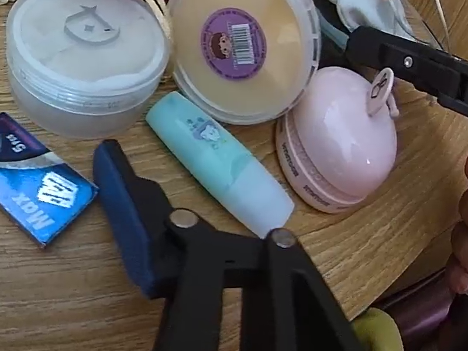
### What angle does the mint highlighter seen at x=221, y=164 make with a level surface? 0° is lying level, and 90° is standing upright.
1°

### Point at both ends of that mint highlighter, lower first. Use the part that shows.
x=281, y=228 and x=157, y=100

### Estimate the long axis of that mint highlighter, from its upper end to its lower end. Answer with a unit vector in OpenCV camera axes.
x=0.72, y=0.70, z=0.01

